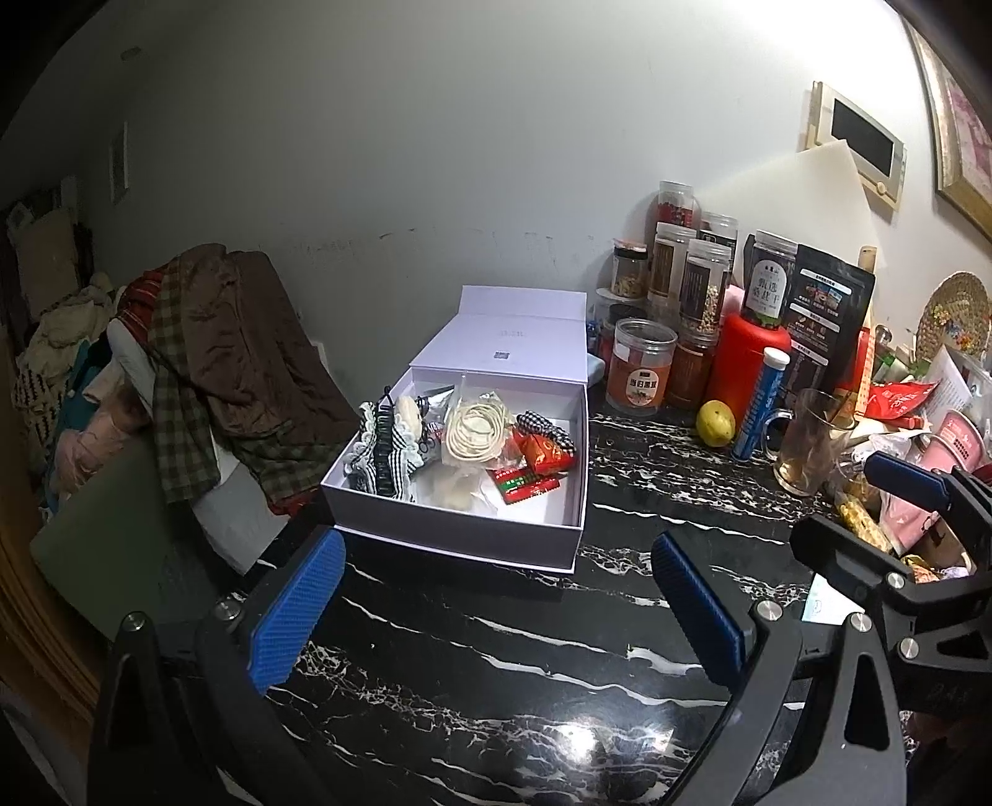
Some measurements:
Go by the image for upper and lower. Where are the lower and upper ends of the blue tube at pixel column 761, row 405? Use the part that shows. column 738, row 460 and column 780, row 349
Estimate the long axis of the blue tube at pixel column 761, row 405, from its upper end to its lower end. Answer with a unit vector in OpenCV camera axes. x=0.00, y=0.85, z=0.53
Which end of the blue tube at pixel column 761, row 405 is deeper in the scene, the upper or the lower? Lower.
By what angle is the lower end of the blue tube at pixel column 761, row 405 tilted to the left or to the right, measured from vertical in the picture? 20° left.
